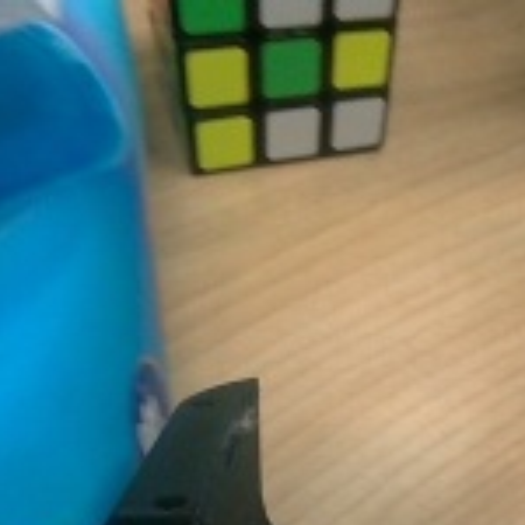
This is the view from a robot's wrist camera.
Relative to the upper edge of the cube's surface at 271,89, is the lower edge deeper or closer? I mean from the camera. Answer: Deeper.
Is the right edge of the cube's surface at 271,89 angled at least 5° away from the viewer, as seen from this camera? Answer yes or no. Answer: Yes.
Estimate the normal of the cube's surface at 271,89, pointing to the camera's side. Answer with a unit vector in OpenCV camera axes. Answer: [0.24, 0.60, -0.76]
